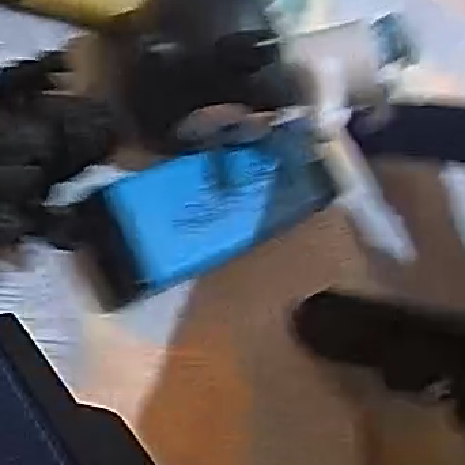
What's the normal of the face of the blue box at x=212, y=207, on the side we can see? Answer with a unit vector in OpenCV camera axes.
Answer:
[0.70, -0.34, -0.63]
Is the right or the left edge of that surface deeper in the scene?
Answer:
right
